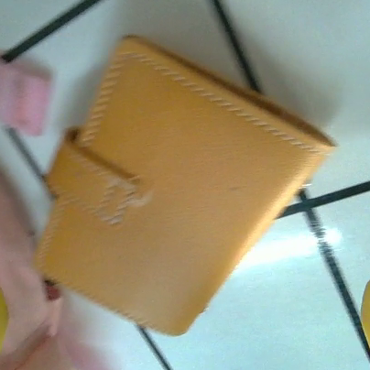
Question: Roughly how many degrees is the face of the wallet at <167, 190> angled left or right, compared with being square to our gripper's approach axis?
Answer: 11° left

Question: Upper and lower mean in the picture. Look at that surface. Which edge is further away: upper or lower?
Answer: The lower edge

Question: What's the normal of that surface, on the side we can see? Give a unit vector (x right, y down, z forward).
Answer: (-0.16, 0.46, -0.87)

